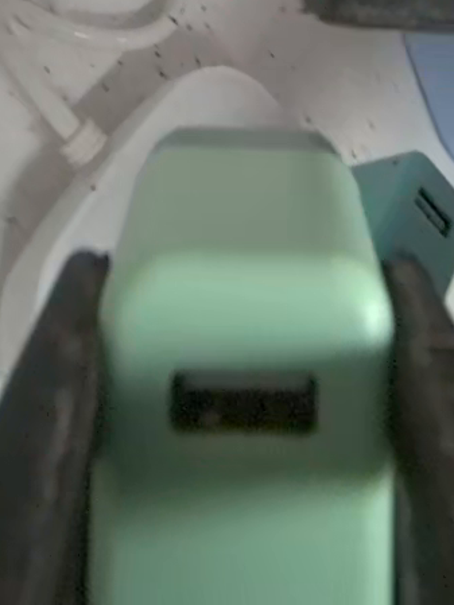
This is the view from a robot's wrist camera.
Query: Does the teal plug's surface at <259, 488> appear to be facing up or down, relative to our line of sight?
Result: down
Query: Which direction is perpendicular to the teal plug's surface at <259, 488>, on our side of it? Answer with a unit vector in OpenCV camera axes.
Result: (-0.02, 0.41, -0.91)
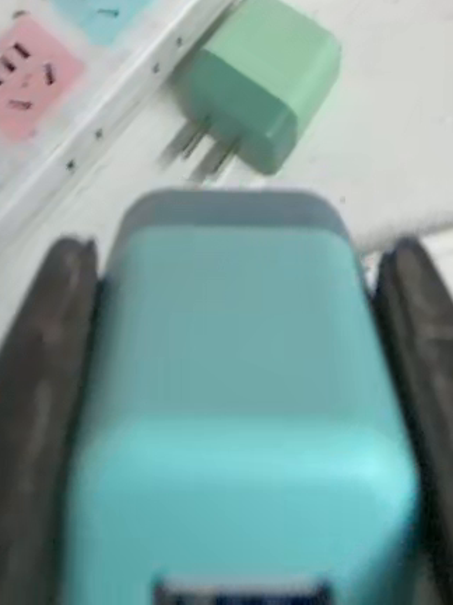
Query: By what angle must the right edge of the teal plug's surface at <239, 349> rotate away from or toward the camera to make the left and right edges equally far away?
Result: turn it 3° toward the camera
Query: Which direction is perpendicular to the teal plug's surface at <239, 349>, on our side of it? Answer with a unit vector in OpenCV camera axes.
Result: (0.02, -0.88, -0.48)
